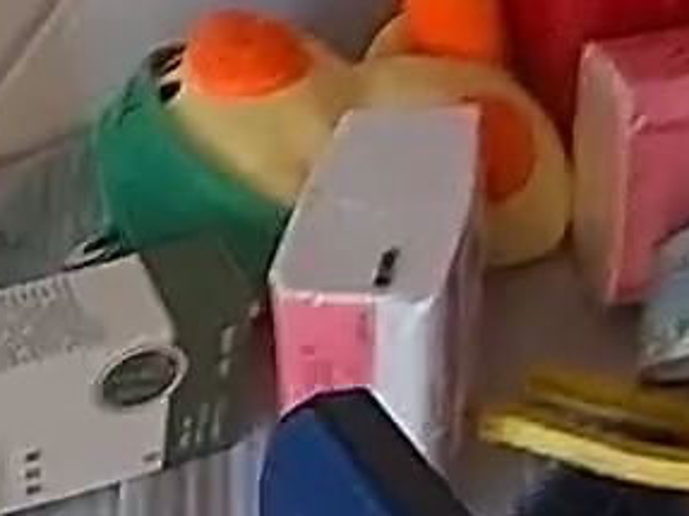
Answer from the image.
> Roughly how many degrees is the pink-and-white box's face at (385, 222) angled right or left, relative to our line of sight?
2° left.
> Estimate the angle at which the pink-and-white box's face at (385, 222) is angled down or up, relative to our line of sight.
49° up.
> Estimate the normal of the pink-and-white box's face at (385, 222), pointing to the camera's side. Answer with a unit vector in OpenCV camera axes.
x=-0.04, y=-0.74, z=-0.67
